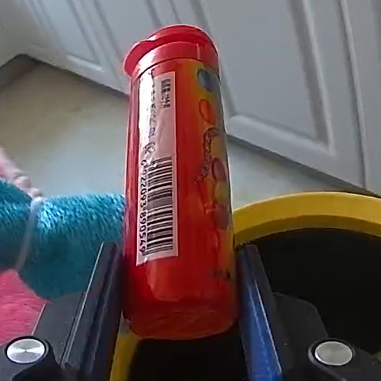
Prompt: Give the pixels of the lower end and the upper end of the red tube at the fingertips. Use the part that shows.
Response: (x=184, y=340) and (x=168, y=26)

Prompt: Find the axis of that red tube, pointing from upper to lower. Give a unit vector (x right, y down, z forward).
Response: [0.06, 0.87, -0.49]

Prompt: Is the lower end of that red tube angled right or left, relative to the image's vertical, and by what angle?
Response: Right by 3°

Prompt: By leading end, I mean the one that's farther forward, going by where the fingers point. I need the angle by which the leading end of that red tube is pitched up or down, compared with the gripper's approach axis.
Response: Up by 40°

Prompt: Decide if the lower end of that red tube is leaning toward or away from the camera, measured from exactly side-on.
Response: Toward the camera

